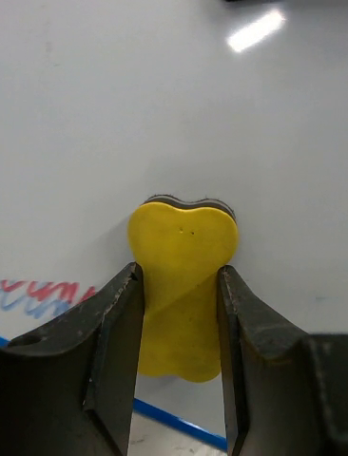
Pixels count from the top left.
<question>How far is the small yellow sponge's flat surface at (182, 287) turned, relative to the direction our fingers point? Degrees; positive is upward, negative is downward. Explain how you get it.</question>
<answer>Normal (right, down, forward): x=-0.10, y=0.25, z=-0.96
Fingers: x=0.04, y=-0.77, z=0.64
Result: 36</answer>
